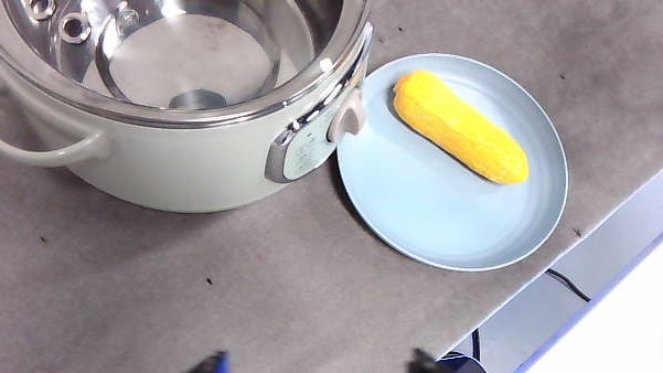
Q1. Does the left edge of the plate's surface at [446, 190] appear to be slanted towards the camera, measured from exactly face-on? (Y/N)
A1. Y

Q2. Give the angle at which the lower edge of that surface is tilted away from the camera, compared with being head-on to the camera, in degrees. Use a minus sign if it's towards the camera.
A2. -24

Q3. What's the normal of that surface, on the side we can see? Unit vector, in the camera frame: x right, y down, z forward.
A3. x=0.13, y=-0.40, z=-0.91

